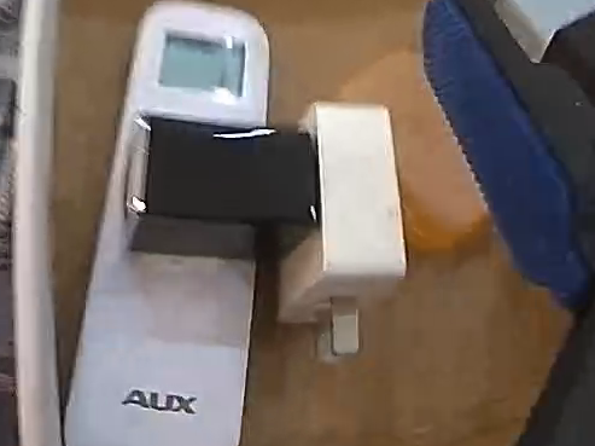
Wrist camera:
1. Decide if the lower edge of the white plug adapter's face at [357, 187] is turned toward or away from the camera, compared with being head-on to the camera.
Toward
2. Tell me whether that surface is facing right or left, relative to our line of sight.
Right
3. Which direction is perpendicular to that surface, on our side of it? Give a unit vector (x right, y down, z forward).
(0.26, -0.37, -0.89)
